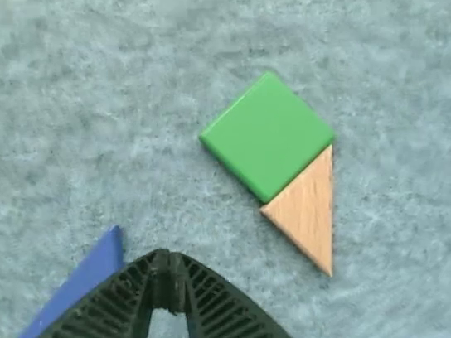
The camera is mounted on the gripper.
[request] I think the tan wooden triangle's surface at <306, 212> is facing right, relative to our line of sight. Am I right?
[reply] yes
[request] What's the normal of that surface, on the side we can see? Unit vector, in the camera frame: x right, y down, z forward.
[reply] (0.12, -0.08, -0.99)
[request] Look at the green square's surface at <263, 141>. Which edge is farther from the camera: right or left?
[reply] right
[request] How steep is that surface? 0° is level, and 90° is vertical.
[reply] 1 degree
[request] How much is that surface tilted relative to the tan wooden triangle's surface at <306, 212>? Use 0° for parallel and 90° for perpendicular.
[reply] 1 degree
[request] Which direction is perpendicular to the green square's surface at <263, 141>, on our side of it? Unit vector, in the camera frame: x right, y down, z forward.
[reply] (0.10, -0.08, -0.99)
